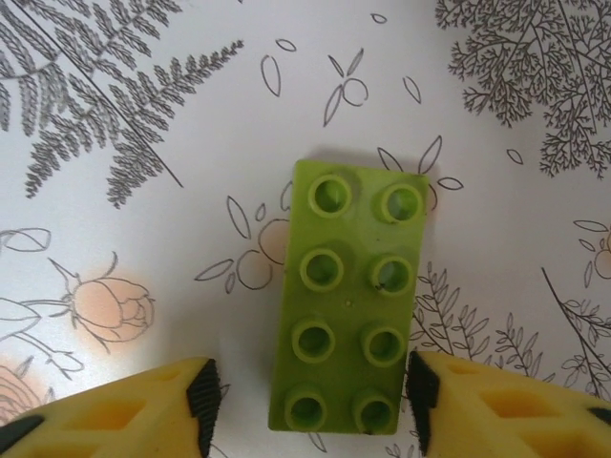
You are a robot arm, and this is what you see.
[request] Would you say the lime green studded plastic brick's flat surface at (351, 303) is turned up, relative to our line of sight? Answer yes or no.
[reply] no
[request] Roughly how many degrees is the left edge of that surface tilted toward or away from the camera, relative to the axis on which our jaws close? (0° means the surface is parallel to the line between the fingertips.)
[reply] 6° toward
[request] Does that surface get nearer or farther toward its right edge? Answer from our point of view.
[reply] farther
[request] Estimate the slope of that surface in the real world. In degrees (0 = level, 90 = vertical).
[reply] 1°
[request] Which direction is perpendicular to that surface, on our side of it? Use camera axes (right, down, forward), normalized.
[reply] x=0.10, y=0.07, z=-0.99
